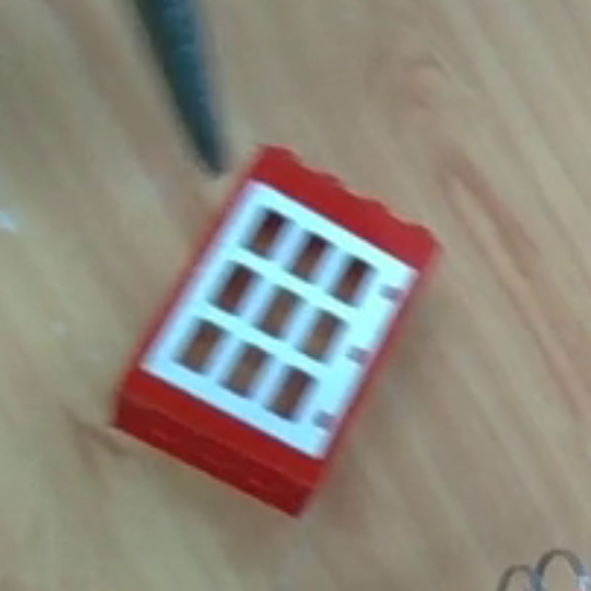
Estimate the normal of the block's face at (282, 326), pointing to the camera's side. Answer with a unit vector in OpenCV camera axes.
x=0.17, y=-0.44, z=-0.88
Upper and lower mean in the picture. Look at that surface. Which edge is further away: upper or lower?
upper
